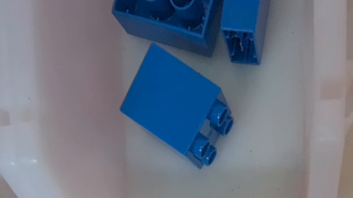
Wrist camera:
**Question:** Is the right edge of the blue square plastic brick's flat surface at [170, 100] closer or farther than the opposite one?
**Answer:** Closer.

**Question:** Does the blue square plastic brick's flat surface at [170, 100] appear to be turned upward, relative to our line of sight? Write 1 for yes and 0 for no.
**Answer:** 1

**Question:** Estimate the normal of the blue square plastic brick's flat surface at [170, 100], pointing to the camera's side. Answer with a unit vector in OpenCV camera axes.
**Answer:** (-0.29, -0.30, -0.91)

